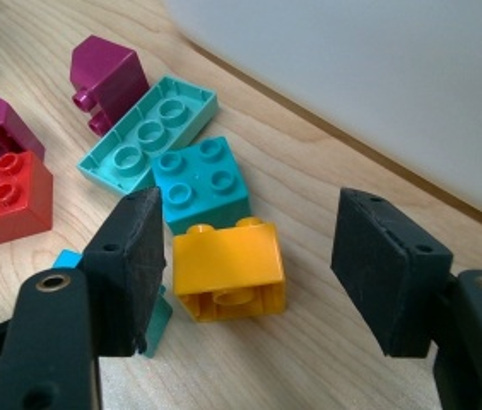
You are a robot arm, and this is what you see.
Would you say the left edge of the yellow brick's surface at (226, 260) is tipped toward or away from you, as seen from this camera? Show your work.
Normal (right, down, forward): (-0.10, -0.57, -0.81)
Result: away
